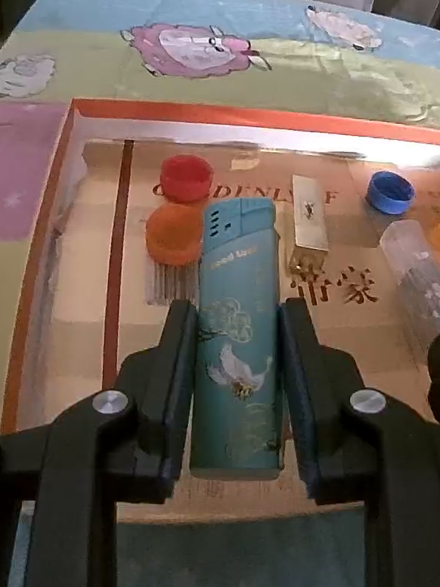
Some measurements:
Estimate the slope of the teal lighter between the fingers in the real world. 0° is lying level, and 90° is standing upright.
12°
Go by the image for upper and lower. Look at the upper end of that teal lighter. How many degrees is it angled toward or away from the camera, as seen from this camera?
18° away
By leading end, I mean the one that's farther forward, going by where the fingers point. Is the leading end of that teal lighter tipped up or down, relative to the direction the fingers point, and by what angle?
41° up
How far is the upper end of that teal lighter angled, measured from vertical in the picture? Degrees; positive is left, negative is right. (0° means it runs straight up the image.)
-2
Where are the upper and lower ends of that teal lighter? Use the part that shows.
x=243, y=195 and x=233, y=479
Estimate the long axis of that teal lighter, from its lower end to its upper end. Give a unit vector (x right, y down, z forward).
[0.05, -0.93, 0.37]
